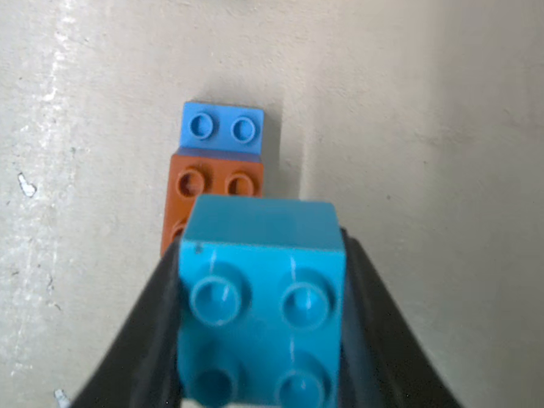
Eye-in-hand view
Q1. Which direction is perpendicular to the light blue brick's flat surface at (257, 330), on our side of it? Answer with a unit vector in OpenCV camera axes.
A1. (0.02, 0.30, -0.95)

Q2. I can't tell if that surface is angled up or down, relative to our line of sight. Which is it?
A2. Down.

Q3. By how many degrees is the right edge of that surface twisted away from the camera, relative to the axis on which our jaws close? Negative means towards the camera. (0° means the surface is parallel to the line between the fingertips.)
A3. 0

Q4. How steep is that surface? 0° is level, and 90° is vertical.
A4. 6°.

